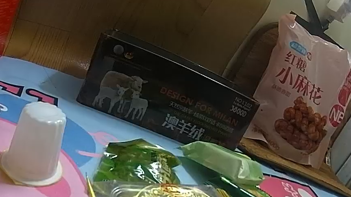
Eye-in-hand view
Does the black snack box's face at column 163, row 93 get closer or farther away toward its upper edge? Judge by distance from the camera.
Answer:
closer
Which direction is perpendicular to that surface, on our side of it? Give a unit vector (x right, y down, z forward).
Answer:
(0.10, 0.26, -0.96)
